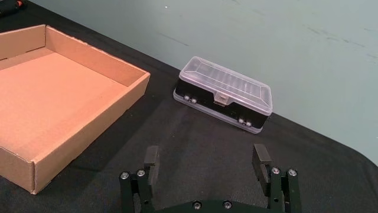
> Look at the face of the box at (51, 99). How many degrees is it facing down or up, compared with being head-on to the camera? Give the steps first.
Normal (right, down, forward): (0.31, -0.76, -0.57)
Result: Up by 51°
